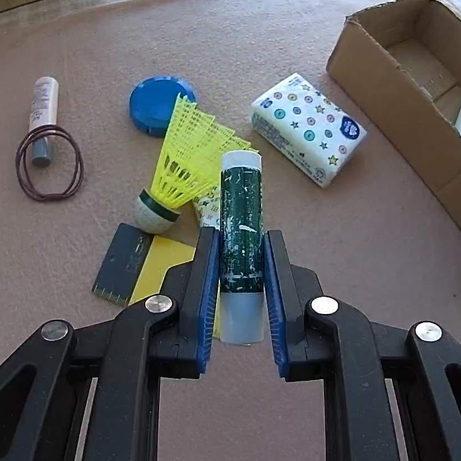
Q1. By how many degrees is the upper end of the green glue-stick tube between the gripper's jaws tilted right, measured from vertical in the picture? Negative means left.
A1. 0

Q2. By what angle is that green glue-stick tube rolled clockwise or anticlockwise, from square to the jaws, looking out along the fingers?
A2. 1° clockwise

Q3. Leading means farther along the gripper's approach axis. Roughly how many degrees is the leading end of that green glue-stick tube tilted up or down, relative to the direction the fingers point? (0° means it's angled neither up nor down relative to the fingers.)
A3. 51° up

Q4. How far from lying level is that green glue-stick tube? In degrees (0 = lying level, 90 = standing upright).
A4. 9°

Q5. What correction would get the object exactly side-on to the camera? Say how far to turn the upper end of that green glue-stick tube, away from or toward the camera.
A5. turn it 7° toward the camera

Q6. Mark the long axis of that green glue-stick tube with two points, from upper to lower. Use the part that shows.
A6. <242, 150> and <240, 344>

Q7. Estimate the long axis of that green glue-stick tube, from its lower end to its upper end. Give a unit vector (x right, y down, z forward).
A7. [0.02, -0.99, 0.17]

